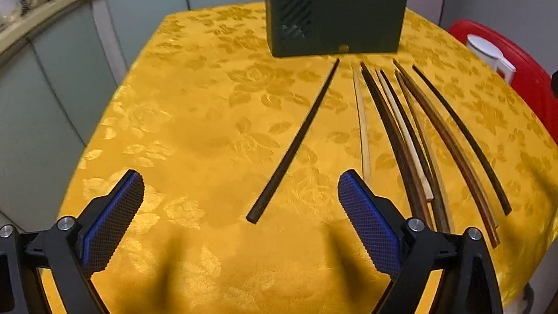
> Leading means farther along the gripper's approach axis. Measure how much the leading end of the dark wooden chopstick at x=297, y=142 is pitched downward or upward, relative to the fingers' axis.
Upward by 26°
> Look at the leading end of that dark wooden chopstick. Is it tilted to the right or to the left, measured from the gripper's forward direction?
To the right
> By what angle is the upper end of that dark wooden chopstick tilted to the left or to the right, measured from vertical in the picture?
To the right by 29°
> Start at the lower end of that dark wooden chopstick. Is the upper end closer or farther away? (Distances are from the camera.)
Farther away
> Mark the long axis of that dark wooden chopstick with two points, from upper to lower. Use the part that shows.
x=338, y=58 and x=249, y=221
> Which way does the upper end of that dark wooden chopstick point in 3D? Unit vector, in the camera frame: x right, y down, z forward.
x=0.41, y=-0.69, z=0.60
